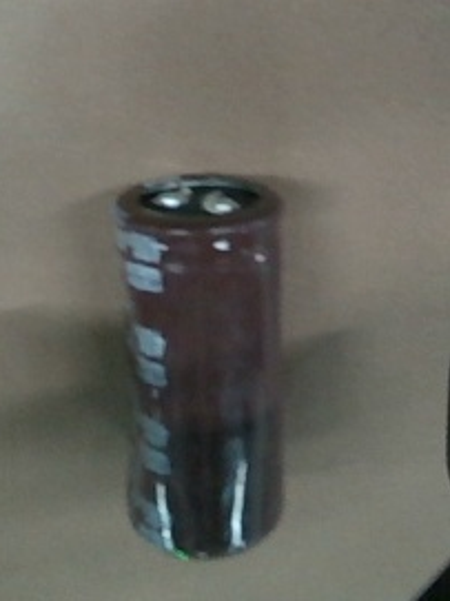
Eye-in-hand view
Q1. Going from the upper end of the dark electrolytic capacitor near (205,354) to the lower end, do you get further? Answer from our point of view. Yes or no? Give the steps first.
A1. Ends: lower (216,557); upper (196,173)
Axis, upper to lower (right, down, forward): x=0.05, y=0.92, z=0.40
Result: yes

